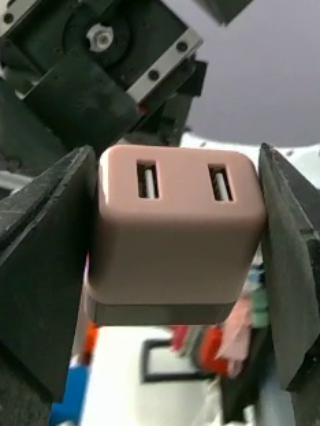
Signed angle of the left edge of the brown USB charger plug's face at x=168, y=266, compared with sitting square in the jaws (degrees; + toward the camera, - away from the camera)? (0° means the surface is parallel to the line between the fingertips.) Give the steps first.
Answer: Normal (right, down, forward): [0.07, 0.70, -0.71]
Line between the fingertips: [1.00, 0.01, -0.08]
Result: 8
